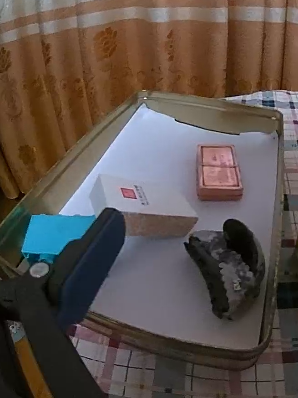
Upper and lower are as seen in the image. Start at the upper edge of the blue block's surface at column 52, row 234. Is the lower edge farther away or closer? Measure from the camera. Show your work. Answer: Normal (right, down, forward): x=-0.01, y=-0.71, z=-0.71
Result: closer
